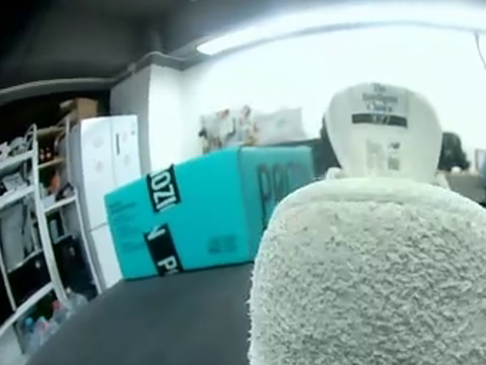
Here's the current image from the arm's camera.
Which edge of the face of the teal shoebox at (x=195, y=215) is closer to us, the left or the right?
The right edge

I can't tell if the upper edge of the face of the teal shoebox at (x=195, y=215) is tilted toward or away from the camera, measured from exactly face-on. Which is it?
Toward the camera

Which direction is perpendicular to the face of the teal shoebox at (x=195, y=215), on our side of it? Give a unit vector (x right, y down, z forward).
(-0.41, 0.10, -0.90)

